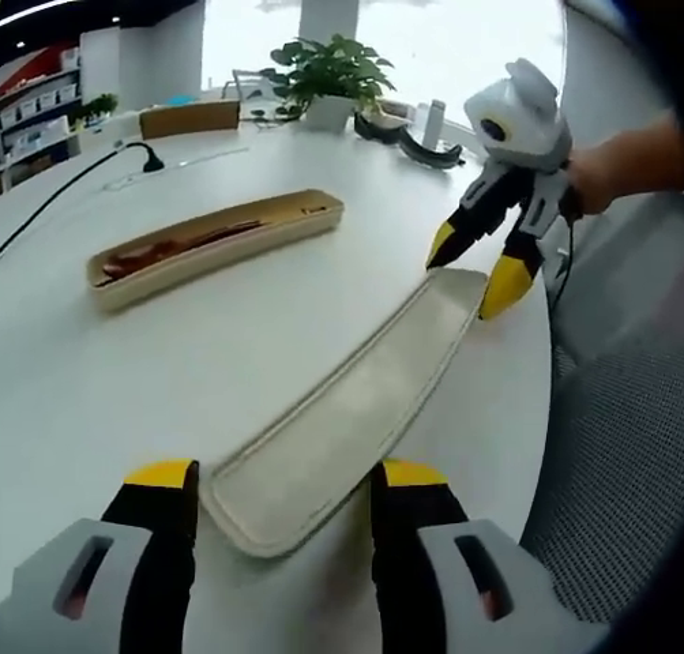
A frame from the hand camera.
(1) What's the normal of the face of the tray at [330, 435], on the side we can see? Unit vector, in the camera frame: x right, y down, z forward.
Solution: x=0.08, y=-0.74, z=-0.67
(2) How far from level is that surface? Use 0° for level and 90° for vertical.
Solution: 9 degrees
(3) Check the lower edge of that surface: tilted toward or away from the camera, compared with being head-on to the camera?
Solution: Toward the camera
